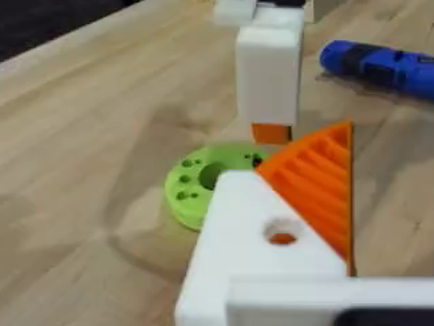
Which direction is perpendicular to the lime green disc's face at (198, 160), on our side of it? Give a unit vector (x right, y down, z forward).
[-0.13, -0.76, -0.64]
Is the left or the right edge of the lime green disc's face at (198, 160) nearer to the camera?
the right edge
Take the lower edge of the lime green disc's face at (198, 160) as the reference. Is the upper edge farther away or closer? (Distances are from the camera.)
farther away
